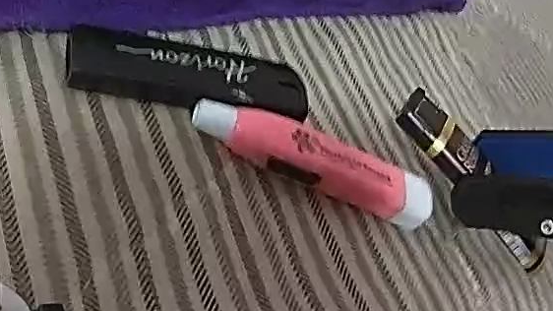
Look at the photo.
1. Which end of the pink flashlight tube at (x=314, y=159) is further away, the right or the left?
the right end
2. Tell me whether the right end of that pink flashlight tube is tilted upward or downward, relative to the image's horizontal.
downward
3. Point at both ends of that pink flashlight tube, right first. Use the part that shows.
(x=432, y=213) and (x=193, y=110)
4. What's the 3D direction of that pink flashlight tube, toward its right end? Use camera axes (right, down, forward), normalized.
x=0.87, y=0.34, z=0.36
